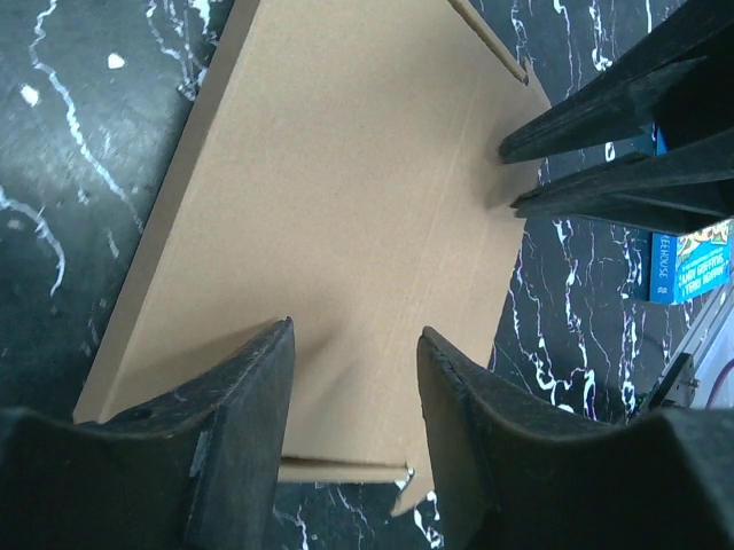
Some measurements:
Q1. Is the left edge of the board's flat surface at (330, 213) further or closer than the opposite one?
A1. Closer.

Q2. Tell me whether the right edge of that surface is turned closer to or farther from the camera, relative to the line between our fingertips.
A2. Farther from the camera.

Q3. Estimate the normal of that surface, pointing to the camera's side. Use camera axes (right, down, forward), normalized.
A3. (0.63, 0.09, -0.77)

